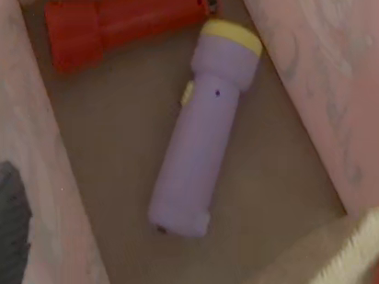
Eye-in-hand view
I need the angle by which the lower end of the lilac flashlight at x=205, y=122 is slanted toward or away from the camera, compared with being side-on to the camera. 9 deg toward the camera
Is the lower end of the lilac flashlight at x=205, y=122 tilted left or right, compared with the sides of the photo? left
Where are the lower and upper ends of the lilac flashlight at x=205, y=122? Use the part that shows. x=171, y=233 and x=235, y=23
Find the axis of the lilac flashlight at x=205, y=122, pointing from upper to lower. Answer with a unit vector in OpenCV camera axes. x=-0.31, y=0.94, z=-0.12
